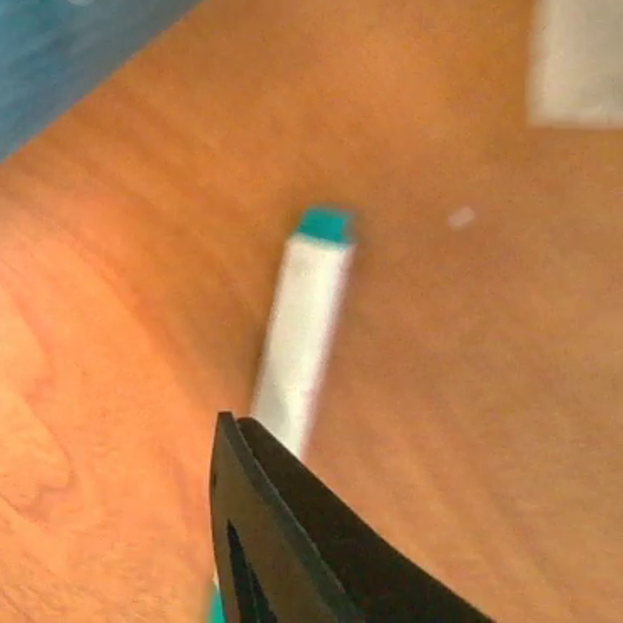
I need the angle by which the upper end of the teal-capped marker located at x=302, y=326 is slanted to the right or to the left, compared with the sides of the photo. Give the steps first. Ends: upper x=329, y=207; lower x=273, y=449
Result: Right by 13°.
